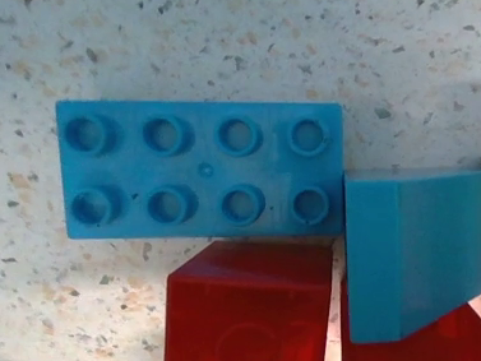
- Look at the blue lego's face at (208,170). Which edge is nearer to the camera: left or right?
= the right edge
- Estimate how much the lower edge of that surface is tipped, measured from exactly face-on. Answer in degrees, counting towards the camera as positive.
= -3
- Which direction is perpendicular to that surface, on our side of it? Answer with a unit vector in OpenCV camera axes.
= x=-0.21, y=0.06, z=-0.98
